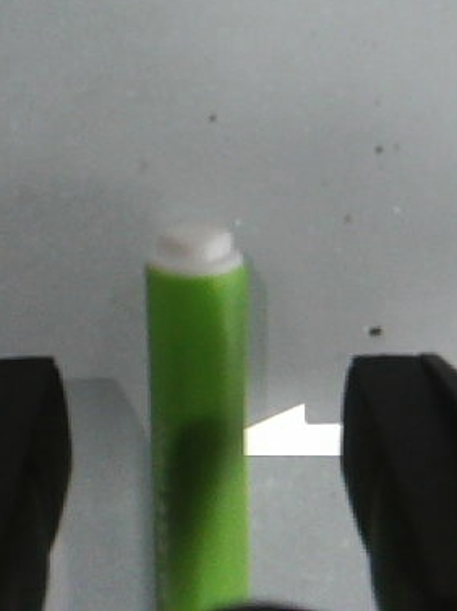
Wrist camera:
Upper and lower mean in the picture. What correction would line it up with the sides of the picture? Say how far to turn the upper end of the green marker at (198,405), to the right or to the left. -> turn it right by 2 deg
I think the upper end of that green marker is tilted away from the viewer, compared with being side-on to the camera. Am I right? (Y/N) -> N
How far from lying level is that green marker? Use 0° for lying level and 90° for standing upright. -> 5 deg
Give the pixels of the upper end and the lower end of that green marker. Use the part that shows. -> (193,225) and (204,610)
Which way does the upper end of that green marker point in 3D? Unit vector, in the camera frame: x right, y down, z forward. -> [-0.01, -0.93, -0.36]
